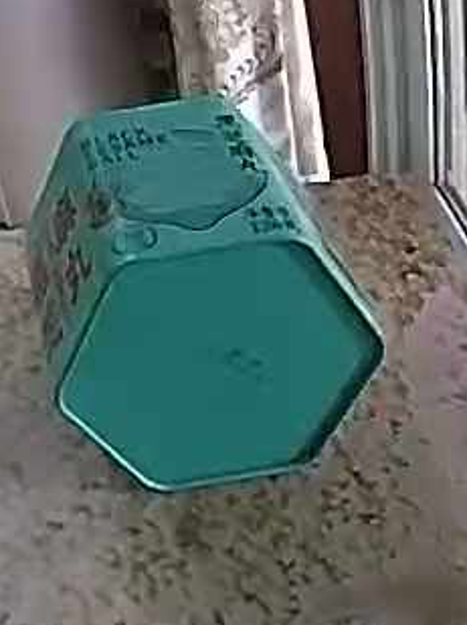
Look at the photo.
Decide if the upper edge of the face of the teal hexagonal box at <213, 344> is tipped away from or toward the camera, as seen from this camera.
toward

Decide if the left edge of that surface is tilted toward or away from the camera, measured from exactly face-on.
toward

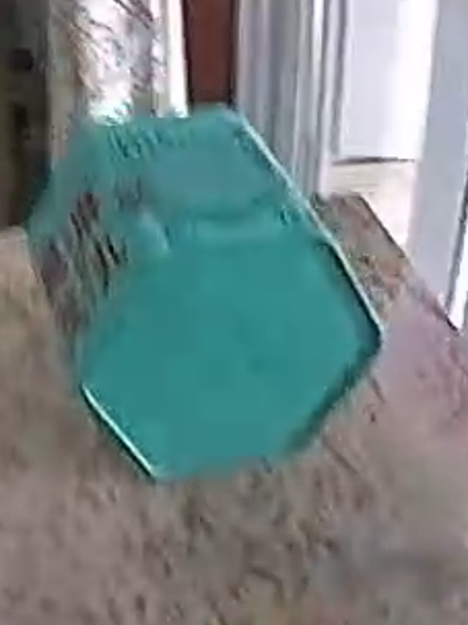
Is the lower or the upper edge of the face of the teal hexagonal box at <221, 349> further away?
lower

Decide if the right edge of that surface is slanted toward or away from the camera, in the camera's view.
away

